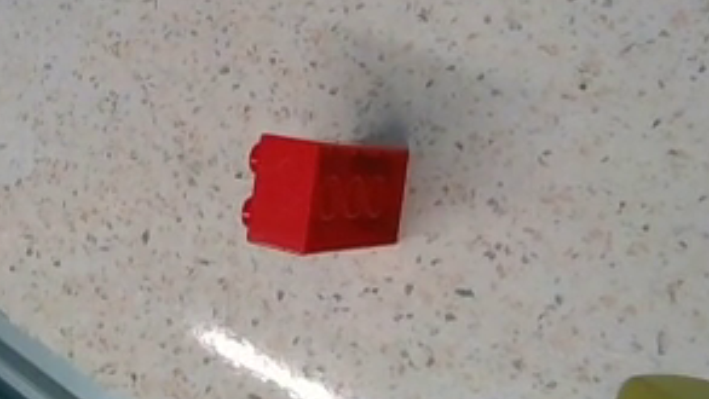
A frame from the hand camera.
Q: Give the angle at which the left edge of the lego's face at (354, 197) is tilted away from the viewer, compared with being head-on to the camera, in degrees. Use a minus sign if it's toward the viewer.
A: -61
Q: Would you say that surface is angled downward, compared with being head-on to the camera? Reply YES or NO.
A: YES
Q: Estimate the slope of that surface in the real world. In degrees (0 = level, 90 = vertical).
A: 86 deg.
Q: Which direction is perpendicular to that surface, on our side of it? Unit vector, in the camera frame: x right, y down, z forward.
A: (0.86, 0.17, -0.47)
